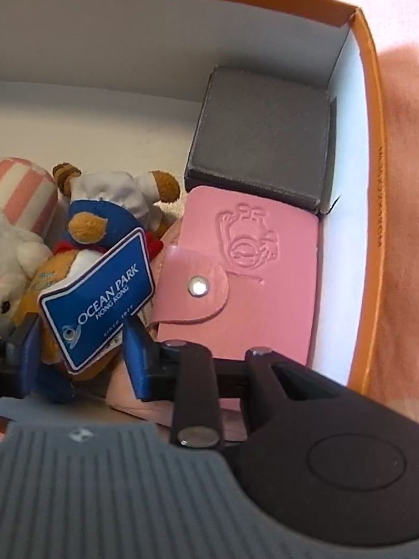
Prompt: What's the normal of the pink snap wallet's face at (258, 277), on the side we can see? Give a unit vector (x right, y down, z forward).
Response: (0.19, -0.22, -0.96)

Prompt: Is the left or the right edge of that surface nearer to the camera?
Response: the left edge

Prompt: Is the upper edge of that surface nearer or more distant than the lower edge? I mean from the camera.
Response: more distant

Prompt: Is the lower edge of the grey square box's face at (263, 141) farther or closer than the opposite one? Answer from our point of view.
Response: closer

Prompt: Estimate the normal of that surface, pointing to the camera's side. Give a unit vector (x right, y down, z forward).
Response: (0.04, -0.21, -0.98)

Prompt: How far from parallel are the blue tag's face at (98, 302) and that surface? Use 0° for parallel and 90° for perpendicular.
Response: 51°

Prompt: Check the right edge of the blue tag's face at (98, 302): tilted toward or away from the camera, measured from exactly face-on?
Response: away from the camera

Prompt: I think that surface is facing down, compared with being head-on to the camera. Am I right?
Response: yes

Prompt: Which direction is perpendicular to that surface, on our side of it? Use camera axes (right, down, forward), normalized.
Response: (0.73, 0.20, -0.65)

